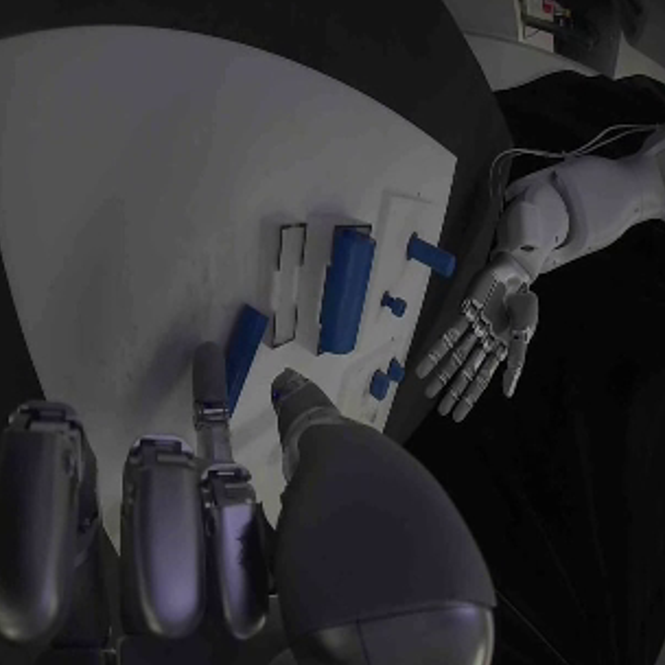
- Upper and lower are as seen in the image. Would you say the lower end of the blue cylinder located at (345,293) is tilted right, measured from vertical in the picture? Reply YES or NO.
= NO
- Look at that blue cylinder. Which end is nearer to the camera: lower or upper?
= Upper
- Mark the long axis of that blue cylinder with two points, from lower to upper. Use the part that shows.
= (335,355) and (355,229)
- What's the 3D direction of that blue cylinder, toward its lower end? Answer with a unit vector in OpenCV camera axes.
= x=-0.18, y=0.87, z=0.45
